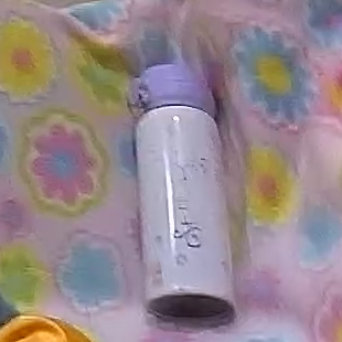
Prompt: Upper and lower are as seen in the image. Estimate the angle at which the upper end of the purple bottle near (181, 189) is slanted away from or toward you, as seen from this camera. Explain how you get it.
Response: Ends: upper (169, 56); lower (187, 323)
Axis, lower to upper (right, down, forward): [-0.03, -0.88, 0.48]
Result: Away by 28°

